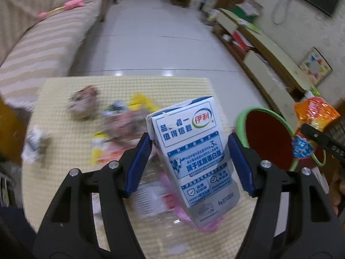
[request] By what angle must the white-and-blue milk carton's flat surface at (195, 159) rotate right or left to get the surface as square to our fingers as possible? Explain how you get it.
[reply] Normal (right, down, forward): (0.28, -0.02, -0.96)
Fingers: (0.11, -0.46, 0.88)
Result: turn it left by 25°
